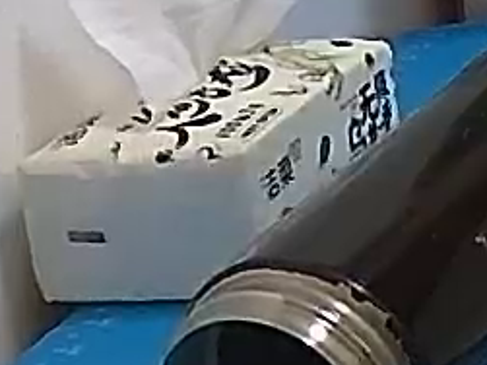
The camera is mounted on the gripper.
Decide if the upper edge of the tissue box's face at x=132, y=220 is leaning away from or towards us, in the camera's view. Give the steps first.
Normal (right, down, forward): (-0.41, 0.34, -0.85)
Result: towards us
